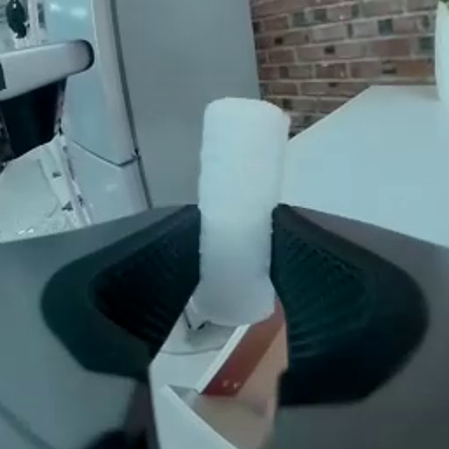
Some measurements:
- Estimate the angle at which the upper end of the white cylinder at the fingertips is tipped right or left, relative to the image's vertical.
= Right by 4°.
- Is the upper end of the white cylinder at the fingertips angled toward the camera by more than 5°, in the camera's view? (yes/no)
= Yes.
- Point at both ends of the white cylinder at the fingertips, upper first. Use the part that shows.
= x=245, y=99 and x=227, y=325
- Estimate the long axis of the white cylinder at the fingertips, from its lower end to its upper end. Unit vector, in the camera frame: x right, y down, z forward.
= [0.06, -0.89, -0.46]
